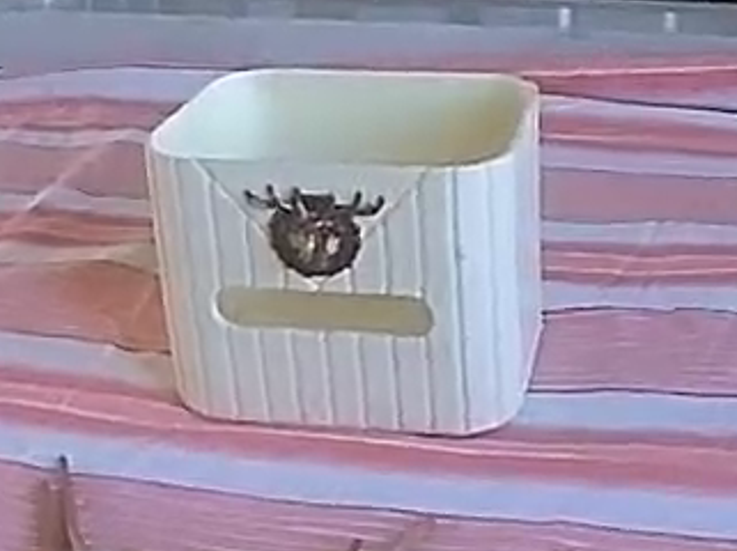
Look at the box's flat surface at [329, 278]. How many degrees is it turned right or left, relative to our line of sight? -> 17° left
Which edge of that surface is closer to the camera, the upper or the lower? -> upper
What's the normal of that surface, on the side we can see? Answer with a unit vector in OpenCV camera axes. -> [-0.24, 0.42, -0.87]
